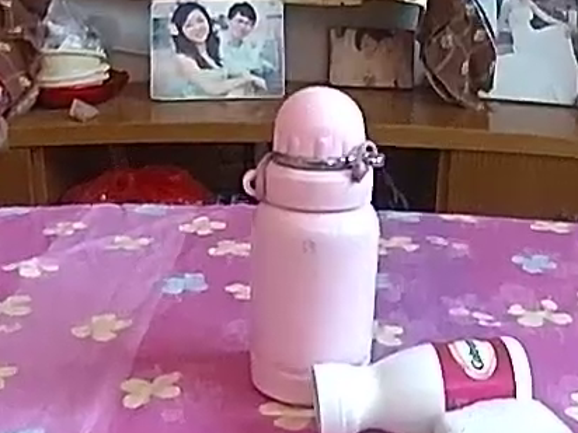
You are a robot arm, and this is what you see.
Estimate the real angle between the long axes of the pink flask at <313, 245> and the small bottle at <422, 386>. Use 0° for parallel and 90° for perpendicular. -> 70 degrees
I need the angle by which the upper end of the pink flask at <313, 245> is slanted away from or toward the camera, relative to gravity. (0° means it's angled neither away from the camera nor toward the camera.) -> 6 degrees away from the camera
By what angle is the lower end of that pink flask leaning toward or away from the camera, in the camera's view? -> 13 degrees away from the camera
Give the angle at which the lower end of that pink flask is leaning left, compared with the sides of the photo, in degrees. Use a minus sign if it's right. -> 6
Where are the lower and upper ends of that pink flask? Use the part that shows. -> <298, 404> and <329, 86>
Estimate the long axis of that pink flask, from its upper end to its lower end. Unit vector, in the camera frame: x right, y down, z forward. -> [-0.09, 0.98, 0.19]
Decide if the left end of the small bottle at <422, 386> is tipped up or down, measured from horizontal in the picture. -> Down
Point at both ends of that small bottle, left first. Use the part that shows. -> <315, 413> and <528, 358>
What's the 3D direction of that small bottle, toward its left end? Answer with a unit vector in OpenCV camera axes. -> [-0.97, 0.26, 0.01]
